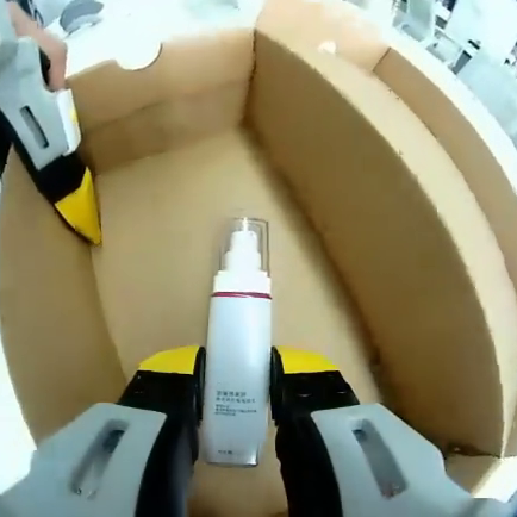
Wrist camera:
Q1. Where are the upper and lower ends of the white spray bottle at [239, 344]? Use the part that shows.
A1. [243, 218] and [231, 465]

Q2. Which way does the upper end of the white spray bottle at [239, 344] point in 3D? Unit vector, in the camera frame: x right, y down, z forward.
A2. x=-0.01, y=-0.89, z=0.45

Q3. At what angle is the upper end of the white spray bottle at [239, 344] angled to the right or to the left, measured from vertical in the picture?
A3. To the right by 3 deg.

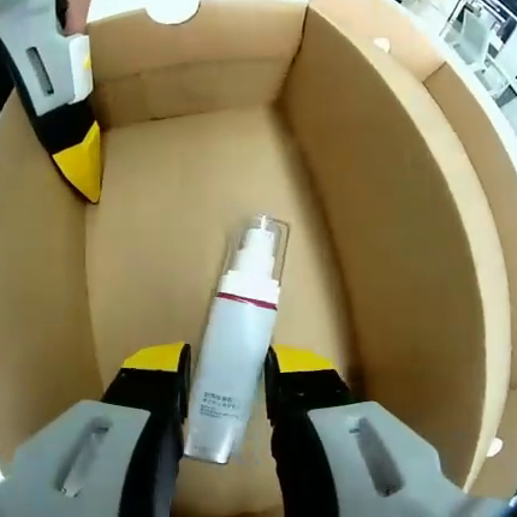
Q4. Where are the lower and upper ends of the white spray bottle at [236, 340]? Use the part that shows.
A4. [200, 459] and [264, 215]

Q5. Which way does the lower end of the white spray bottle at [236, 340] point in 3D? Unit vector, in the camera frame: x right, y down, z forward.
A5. x=-0.18, y=0.88, z=-0.43

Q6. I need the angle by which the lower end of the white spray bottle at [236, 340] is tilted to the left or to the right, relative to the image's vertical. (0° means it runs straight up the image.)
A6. To the left by 15 deg.

